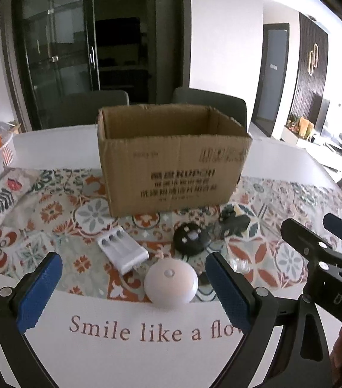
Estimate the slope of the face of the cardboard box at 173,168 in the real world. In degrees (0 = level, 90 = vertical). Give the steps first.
Normal (right, down, forward): [0.25, 0.70, -0.67]
Up: [0.11, -0.72, -0.68]
Result: 88°
